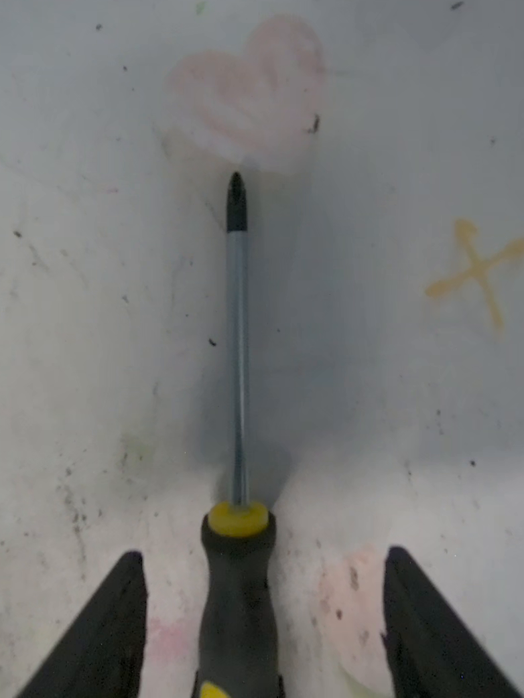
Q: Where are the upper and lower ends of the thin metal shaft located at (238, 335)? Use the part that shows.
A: (235, 173) and (241, 506)
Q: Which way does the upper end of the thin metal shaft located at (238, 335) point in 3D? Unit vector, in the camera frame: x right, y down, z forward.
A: [-0.01, -0.98, -0.20]
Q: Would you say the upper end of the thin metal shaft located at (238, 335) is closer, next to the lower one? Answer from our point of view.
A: yes
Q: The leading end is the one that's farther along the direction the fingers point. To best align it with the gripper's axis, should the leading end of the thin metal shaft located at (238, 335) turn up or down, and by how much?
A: turn it down by 70 degrees
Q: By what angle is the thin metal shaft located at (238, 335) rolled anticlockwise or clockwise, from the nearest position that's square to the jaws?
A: anticlockwise by 1 degree
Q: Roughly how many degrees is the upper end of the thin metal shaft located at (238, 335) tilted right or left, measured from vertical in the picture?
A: left by 1 degree
